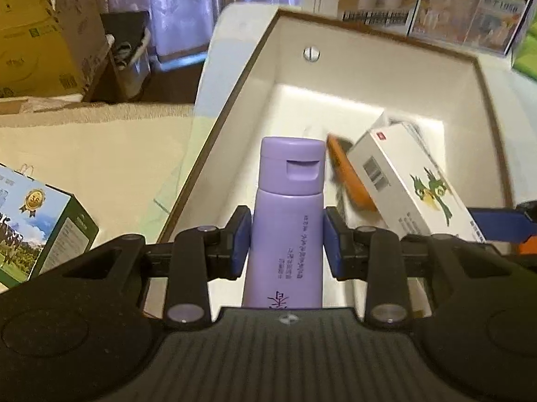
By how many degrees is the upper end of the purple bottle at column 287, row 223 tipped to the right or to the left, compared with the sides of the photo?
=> 4° right
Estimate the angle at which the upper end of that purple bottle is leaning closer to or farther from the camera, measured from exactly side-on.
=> 6° farther
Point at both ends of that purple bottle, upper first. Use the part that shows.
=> column 293, row 137 and column 281, row 309
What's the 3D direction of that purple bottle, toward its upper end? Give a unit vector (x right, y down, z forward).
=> x=0.08, y=-0.98, z=0.16
